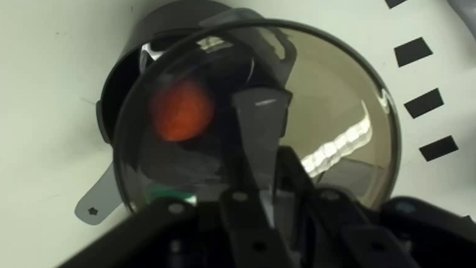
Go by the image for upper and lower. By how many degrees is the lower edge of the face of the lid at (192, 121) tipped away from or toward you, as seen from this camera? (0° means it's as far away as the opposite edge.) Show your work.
Normal (right, down, forward): (0.04, 0.33, -0.94)
Result: Away by 18 deg
